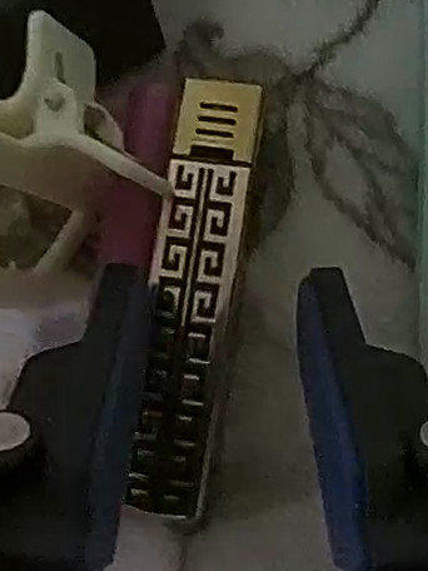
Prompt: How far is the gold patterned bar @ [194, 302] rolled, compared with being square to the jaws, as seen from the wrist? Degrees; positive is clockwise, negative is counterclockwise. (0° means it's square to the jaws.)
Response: 8

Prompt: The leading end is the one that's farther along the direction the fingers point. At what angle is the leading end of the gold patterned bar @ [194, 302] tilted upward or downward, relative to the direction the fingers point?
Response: Upward by 55°

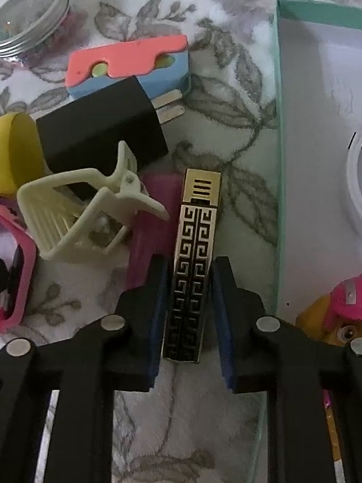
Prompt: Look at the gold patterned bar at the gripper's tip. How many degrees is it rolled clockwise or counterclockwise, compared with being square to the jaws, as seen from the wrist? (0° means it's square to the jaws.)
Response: Clockwise by 8°

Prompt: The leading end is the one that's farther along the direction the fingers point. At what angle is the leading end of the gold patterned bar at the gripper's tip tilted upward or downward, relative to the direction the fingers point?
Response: Upward by 62°

